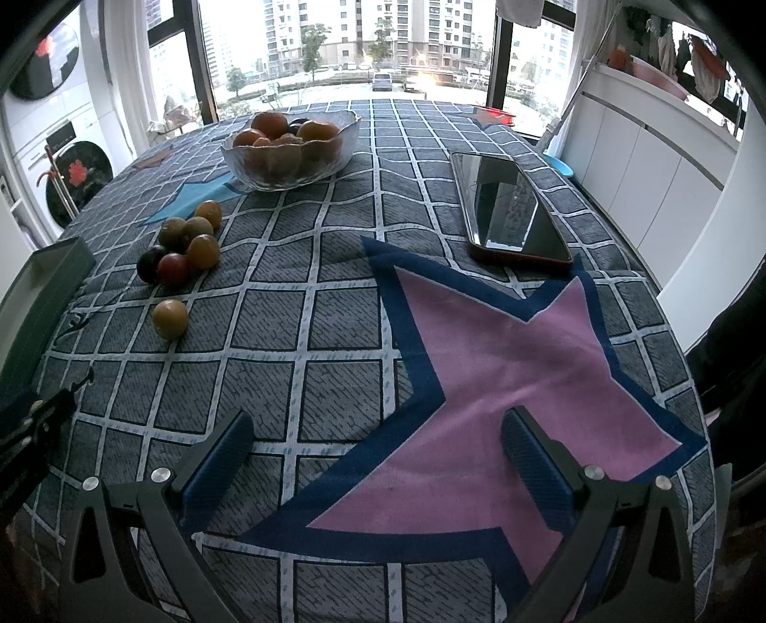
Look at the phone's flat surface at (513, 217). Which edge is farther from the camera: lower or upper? upper
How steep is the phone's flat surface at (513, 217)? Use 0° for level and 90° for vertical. 2 degrees
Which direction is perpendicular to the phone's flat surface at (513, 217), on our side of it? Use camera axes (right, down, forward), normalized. x=-0.03, y=-0.62, z=-0.79
